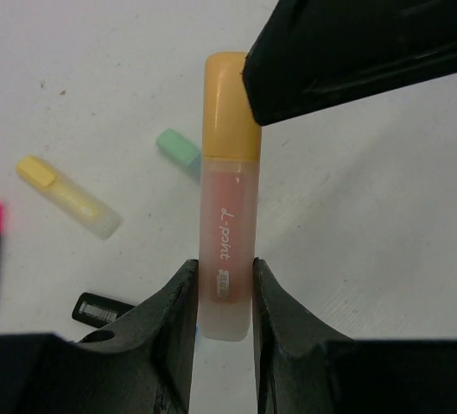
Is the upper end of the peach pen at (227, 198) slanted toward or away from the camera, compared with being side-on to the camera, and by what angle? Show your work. Ends: upper (229, 52); lower (226, 341)
Axis, lower to upper (right, down, forward): (0.01, -0.99, -0.15)
Result: 9° toward
